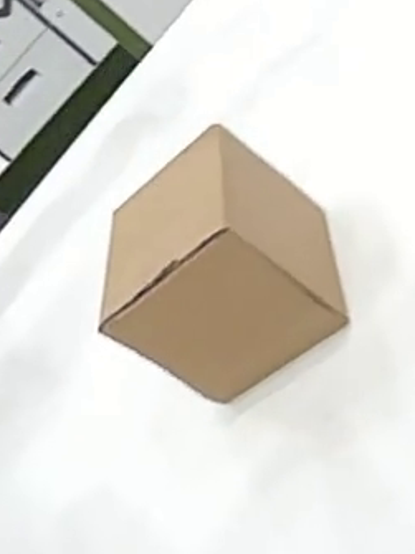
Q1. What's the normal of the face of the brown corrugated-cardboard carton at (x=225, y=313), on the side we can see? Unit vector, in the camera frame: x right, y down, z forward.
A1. x=0.01, y=0.63, z=-0.78

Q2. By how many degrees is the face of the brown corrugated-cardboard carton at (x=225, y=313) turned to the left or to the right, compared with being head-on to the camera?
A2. To the right by 2 deg

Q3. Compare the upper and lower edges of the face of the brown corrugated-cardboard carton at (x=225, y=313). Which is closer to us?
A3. The upper edge

